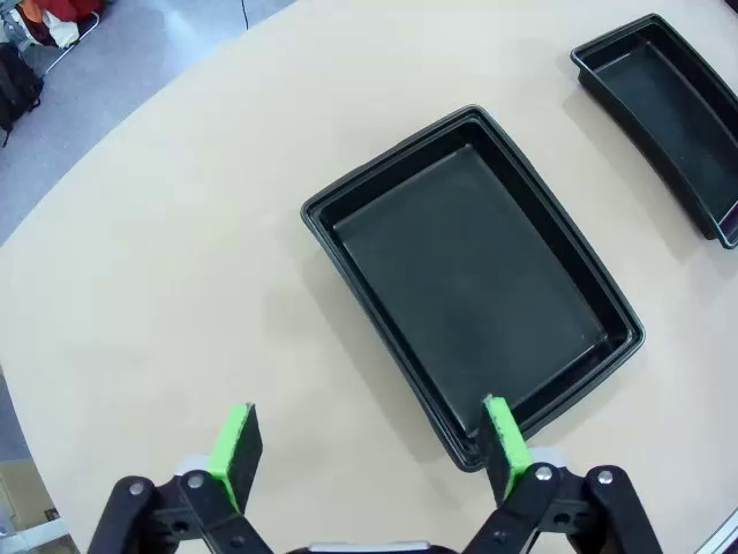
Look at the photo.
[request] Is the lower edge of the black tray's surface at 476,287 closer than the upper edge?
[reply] Yes
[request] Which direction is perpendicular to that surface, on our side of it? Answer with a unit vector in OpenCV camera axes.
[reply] x=-0.11, y=-0.19, z=-0.98
